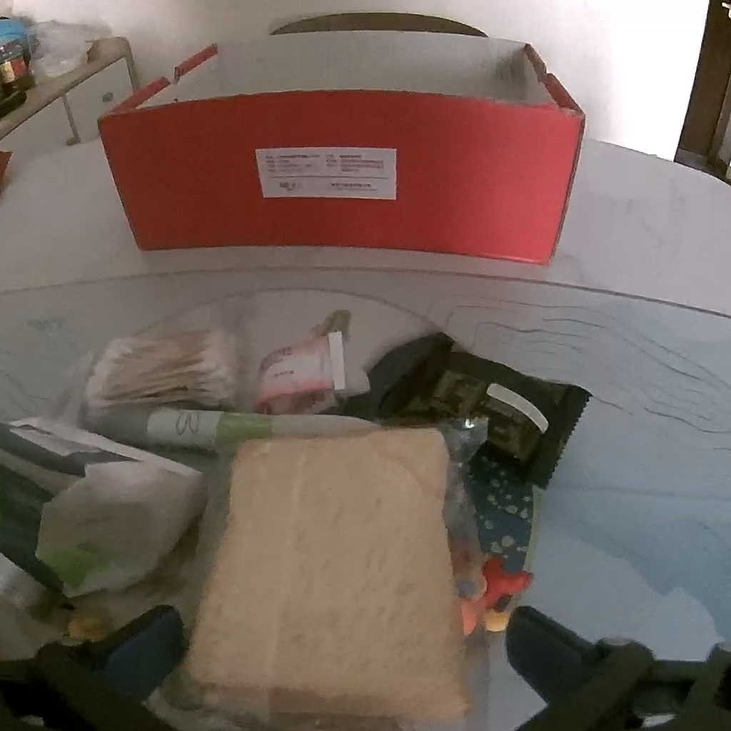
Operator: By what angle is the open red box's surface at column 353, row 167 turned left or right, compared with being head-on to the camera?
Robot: 9° left
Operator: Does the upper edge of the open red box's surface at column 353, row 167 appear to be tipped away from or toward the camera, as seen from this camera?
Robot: toward
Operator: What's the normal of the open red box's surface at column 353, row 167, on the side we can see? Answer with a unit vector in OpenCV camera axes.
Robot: (-0.13, 0.75, -0.65)
